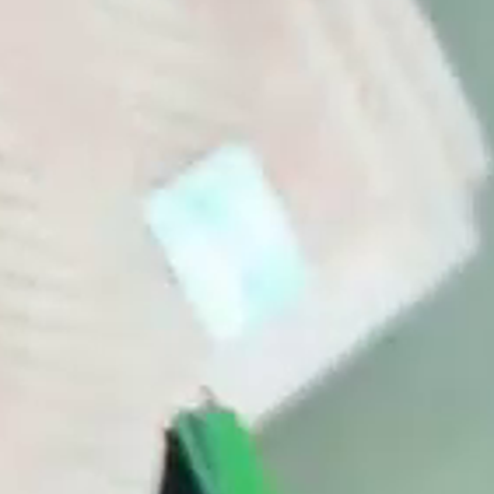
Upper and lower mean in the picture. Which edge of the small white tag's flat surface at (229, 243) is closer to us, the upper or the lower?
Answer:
the upper edge
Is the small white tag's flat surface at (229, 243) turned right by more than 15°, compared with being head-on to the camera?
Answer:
yep
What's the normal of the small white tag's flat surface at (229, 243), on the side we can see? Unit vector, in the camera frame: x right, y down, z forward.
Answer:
(0.47, 0.16, -0.87)
